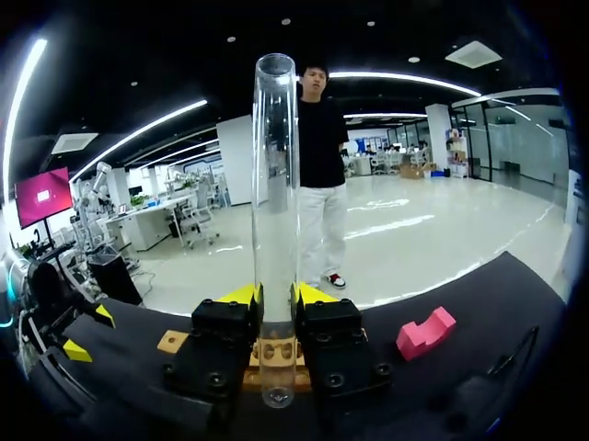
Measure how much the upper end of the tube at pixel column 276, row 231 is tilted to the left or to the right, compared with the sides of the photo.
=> To the left by 1°.
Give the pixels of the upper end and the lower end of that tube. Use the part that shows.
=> column 276, row 53 and column 280, row 407
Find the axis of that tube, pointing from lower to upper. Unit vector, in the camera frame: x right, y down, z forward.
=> [-0.01, -1.00, -0.03]
